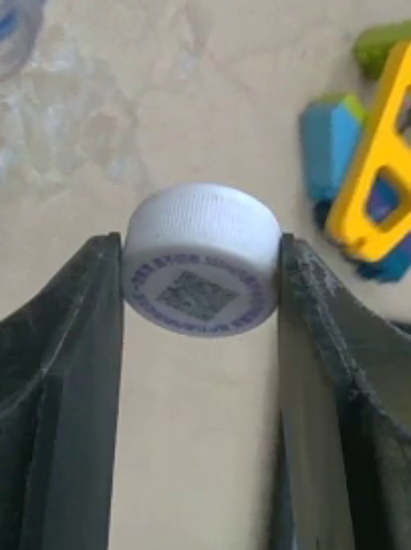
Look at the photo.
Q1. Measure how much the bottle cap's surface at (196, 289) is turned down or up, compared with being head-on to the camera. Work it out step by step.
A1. Normal (right, down, forward): [-0.05, 0.81, -0.58]
Result: 56° down

